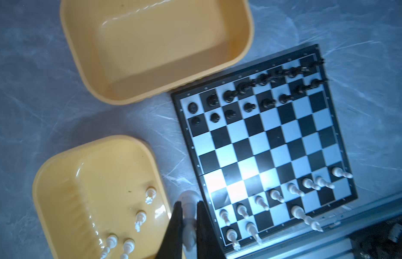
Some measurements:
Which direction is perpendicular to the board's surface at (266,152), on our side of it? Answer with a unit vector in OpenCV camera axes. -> x=0.14, y=0.04, z=-0.99
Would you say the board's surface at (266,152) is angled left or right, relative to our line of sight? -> Right
